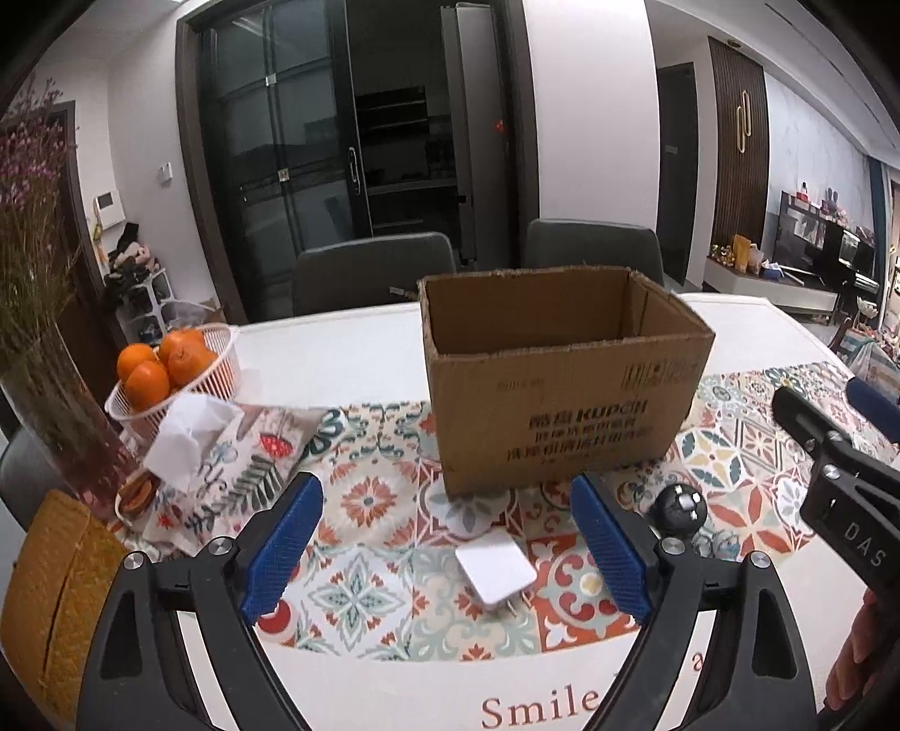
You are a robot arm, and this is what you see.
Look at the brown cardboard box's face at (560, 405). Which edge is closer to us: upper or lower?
The upper edge.
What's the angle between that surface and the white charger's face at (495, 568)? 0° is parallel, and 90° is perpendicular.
88°.
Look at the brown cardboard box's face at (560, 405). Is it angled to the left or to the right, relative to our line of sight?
To the right.
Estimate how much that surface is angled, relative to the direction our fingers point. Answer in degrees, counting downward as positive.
23
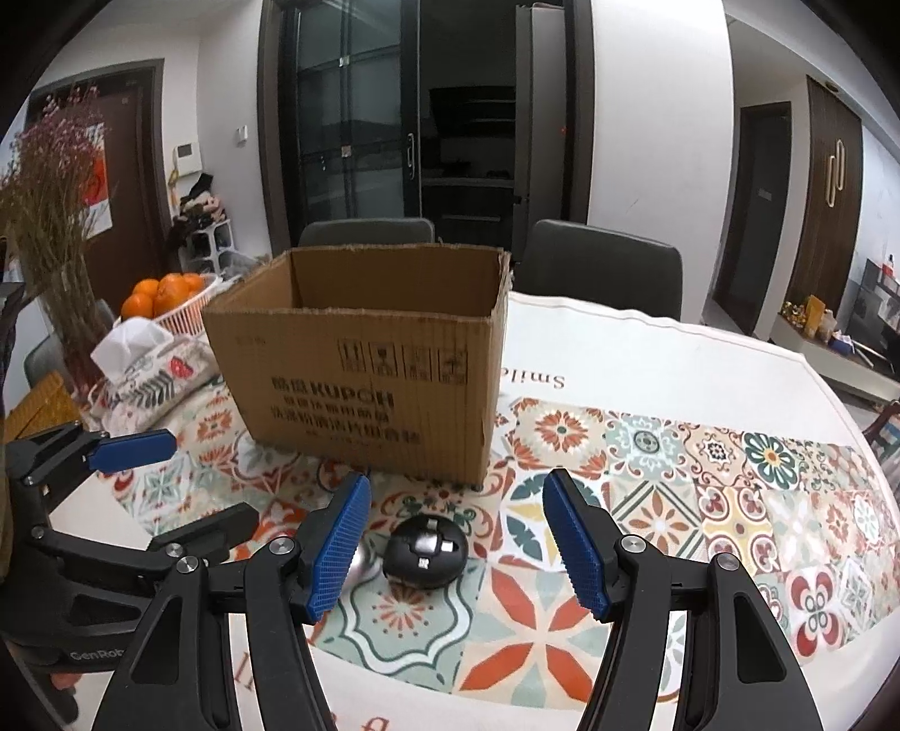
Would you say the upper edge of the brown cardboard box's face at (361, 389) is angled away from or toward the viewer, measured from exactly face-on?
Toward the viewer.
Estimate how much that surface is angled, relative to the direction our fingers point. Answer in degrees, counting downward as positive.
24
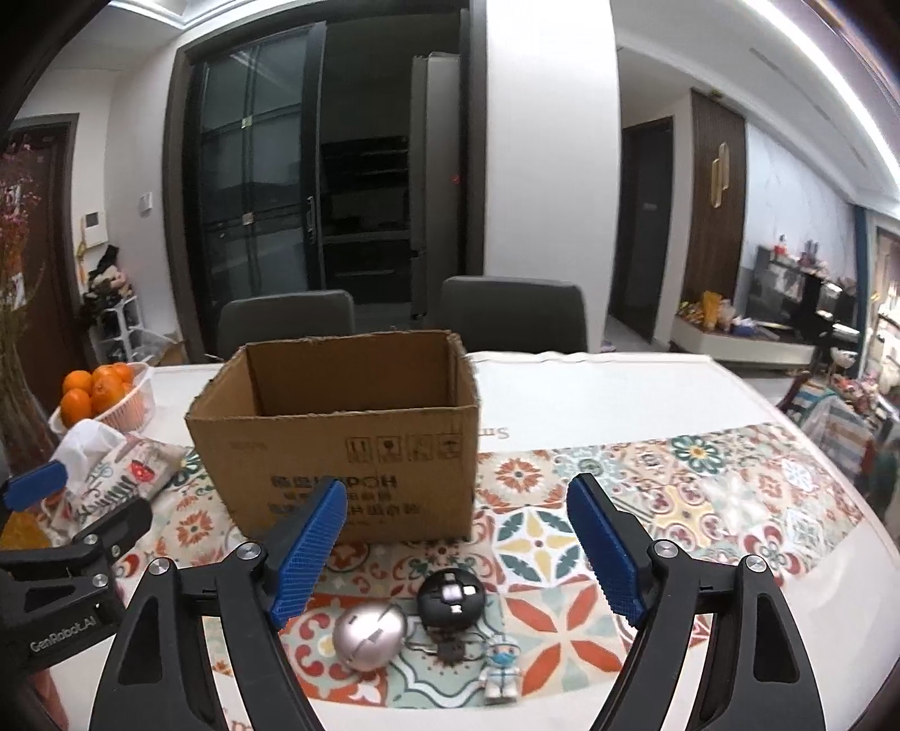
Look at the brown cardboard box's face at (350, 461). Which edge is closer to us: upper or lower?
The upper edge.
